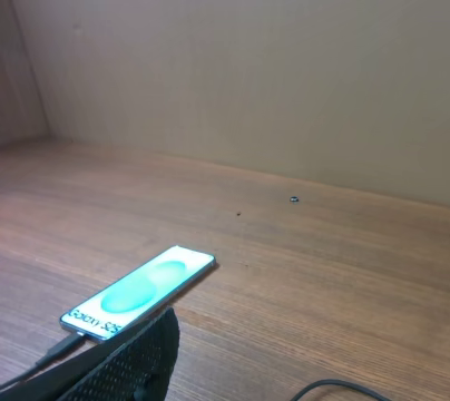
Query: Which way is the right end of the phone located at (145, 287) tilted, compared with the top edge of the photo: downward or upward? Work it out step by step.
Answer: Ends: right (206, 245); left (70, 338)
Result: up
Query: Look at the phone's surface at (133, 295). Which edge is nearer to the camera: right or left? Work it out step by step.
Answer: Normal (right, down, forward): x=-0.11, y=-0.91, z=-0.40
Result: right
